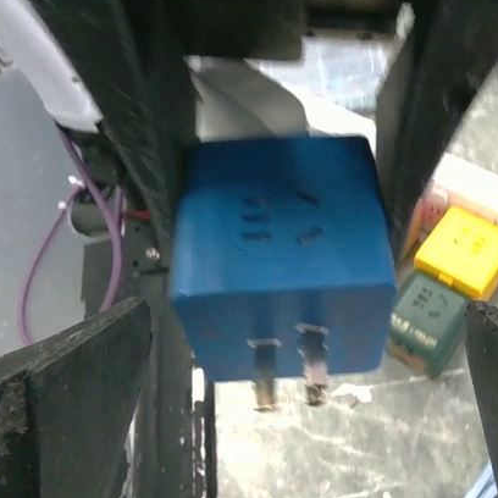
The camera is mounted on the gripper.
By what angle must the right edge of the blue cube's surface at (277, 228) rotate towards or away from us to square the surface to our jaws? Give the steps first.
Normal (right, down, forward): (-0.11, -0.59, -0.80)
Line between the fingertips: (0.99, 0.00, -0.15)
Result: turn it 1° towards us
